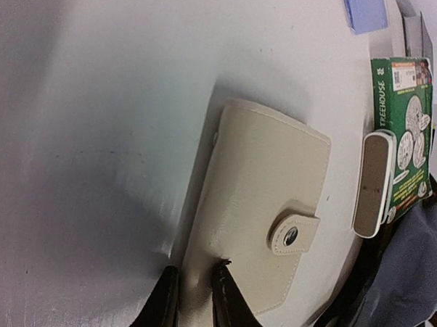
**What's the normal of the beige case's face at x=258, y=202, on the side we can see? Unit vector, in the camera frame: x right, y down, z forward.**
[0.56, 0.15, -0.82]

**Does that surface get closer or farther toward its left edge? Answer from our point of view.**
closer

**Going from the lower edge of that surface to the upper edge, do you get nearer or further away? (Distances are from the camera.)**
nearer

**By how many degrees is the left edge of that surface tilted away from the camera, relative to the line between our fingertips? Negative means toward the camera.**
-30

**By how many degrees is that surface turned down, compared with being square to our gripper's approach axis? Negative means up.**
-19

